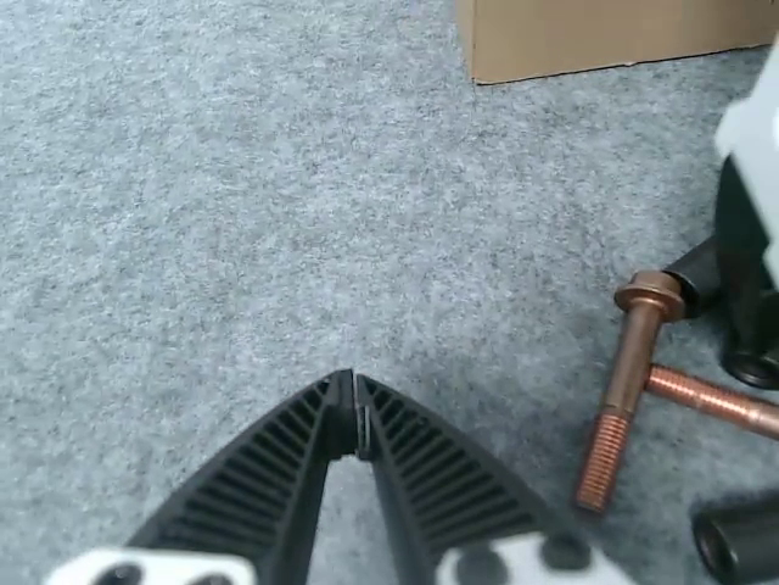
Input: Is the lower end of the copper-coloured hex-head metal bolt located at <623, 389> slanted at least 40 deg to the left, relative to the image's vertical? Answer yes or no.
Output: no
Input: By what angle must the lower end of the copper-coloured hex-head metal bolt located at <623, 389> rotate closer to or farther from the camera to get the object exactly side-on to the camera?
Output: turn it farther from the camera by 19 deg
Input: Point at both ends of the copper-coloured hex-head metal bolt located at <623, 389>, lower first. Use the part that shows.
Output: <588, 509> and <659, 271>
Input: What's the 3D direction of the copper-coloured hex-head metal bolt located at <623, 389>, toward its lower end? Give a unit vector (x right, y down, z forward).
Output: [-0.41, 0.85, -0.32]
